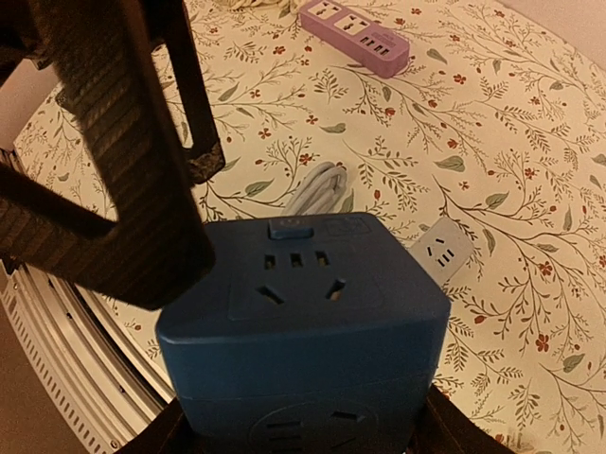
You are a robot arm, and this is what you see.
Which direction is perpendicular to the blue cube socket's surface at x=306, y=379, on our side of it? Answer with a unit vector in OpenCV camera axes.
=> x=0.12, y=0.35, z=-0.93
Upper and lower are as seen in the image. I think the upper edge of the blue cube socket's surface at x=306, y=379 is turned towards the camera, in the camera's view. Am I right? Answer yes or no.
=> Yes
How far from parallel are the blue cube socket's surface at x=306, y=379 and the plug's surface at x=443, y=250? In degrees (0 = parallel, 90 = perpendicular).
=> 41 deg
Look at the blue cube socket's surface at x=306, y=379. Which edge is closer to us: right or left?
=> Left
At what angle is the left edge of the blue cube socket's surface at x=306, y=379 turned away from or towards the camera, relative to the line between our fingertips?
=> 7 deg towards
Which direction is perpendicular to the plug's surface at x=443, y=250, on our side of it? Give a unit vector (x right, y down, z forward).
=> x=-0.12, y=-0.30, z=-0.95
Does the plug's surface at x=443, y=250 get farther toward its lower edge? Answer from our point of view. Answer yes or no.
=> No
